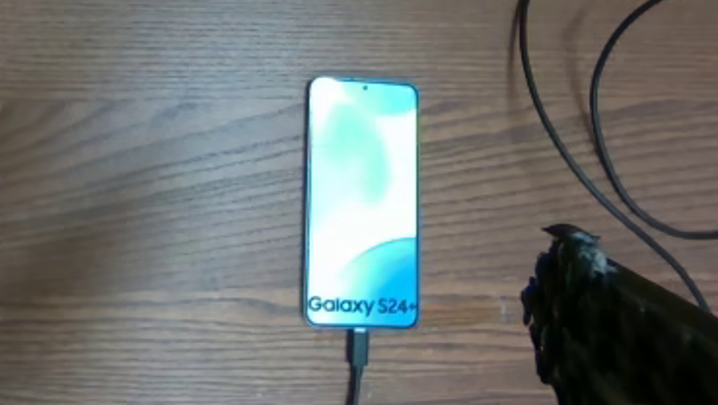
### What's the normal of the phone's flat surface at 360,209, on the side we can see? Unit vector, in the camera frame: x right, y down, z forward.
x=0.34, y=0.06, z=-0.94

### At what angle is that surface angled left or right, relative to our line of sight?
right by 20 degrees

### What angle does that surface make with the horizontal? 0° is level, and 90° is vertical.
1 degree

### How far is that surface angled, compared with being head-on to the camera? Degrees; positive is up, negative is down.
-4

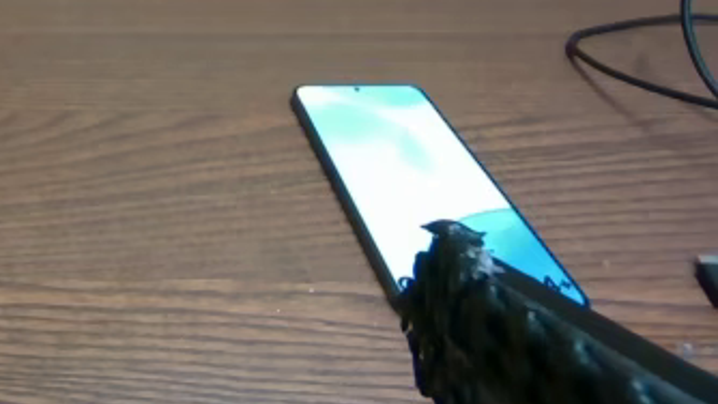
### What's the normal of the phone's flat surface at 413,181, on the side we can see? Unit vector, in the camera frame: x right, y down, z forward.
x=0.23, y=-0.72, z=-0.65

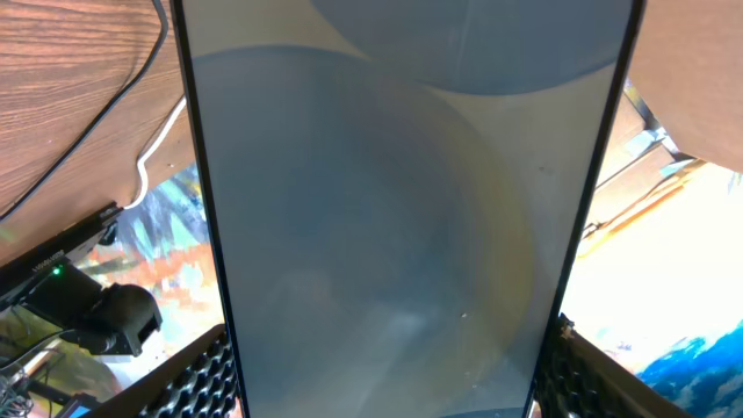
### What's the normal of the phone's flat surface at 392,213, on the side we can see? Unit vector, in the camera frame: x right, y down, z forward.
x=0.01, y=0.39, z=-0.92

